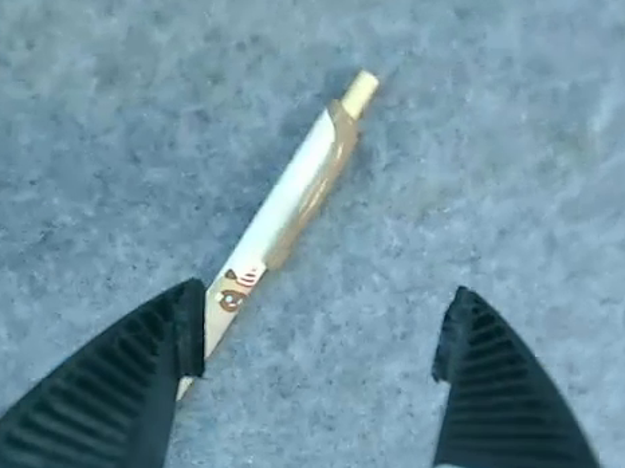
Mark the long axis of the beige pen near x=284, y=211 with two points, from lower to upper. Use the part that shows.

x=194, y=348 and x=373, y=75

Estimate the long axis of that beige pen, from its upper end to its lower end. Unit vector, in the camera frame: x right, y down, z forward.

x=-0.55, y=0.81, z=0.23

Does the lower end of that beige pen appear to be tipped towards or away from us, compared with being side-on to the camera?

Away

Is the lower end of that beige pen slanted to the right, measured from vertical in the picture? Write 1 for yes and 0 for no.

0

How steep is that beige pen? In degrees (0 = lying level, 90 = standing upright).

1°

